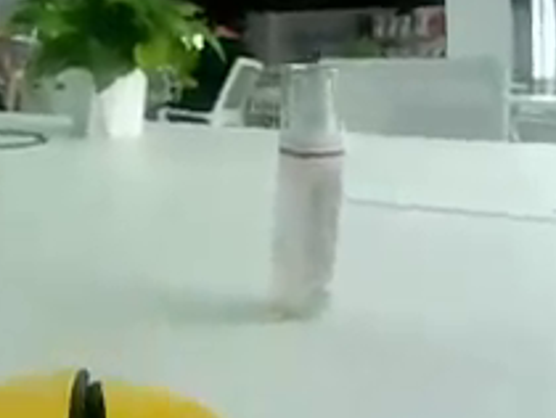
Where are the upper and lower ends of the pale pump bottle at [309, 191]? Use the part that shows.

[309, 64] and [302, 317]

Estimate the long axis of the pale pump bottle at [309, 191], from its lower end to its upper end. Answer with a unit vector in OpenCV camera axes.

(0.01, -0.98, -0.21)

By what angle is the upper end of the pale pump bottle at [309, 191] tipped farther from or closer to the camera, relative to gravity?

farther by 1°

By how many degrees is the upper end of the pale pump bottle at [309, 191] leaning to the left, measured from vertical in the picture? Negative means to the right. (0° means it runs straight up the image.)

-1

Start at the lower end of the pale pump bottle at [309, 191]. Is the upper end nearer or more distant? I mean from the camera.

nearer

